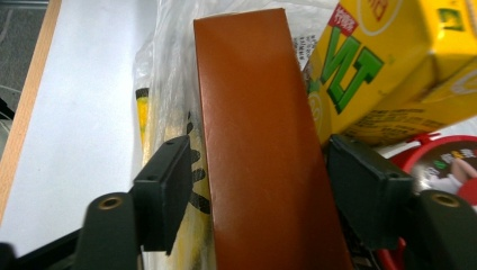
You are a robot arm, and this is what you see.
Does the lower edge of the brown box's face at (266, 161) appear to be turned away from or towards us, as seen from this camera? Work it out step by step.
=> Normal (right, down, forward): [0.03, -0.33, -0.94]
Result: towards
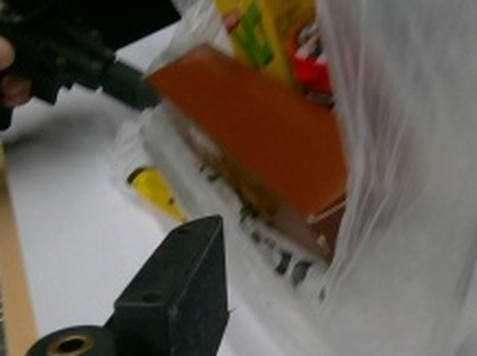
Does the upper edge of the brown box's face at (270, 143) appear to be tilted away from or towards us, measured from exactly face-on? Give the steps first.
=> Normal (right, down, forward): [-0.37, -0.71, -0.61]
Result: away
